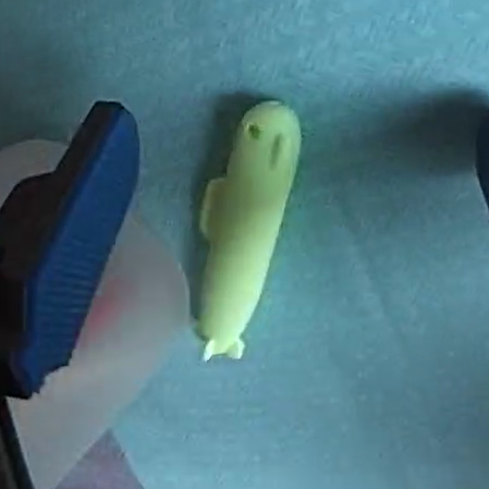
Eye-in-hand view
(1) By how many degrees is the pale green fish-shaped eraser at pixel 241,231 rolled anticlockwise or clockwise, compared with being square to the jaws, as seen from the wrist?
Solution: 13° clockwise
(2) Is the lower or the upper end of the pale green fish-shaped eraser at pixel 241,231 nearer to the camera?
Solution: Upper
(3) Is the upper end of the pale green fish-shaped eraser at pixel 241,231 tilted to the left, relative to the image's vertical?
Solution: Nope
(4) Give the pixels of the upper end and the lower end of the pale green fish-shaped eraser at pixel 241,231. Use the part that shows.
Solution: 272,99 and 212,362
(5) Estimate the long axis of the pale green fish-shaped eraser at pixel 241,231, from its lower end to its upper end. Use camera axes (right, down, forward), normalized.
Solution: (0.18, -0.78, -0.60)
